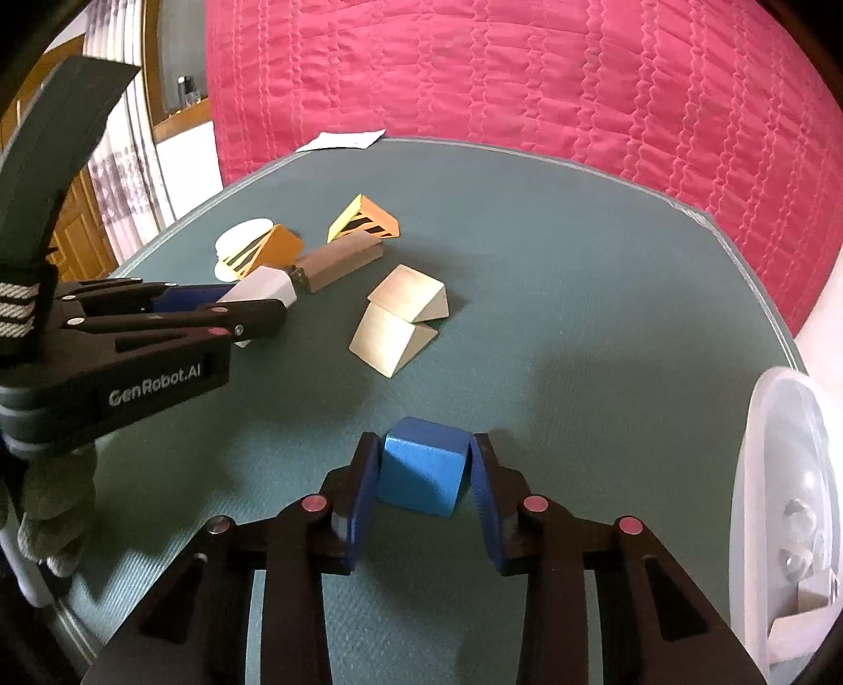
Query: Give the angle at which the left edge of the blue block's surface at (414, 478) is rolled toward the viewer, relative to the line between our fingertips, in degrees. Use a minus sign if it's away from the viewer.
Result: -9
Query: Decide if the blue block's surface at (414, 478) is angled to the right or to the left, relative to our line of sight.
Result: to the left
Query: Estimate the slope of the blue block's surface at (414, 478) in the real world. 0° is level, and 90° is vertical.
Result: 43°
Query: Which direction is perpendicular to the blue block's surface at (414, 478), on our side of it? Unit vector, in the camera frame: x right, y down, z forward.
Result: [-0.15, -0.01, -0.99]
